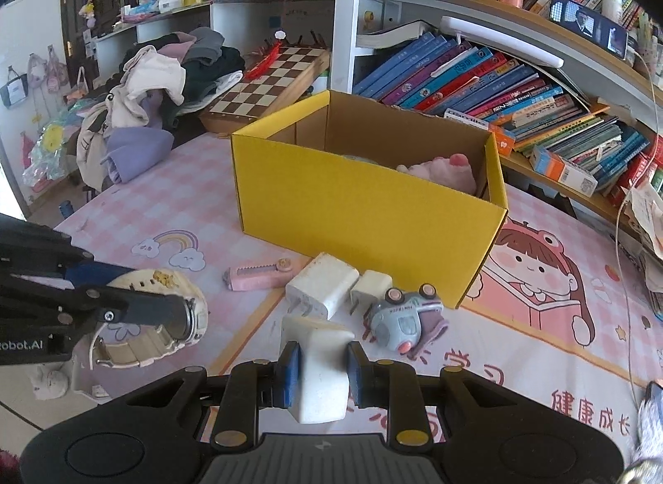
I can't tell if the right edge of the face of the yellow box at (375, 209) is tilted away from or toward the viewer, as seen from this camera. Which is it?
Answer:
Toward the viewer.
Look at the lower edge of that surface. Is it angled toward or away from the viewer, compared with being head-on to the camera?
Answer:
Away from the viewer.
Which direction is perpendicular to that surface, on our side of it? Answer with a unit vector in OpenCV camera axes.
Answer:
(-0.40, 0.58, -0.71)
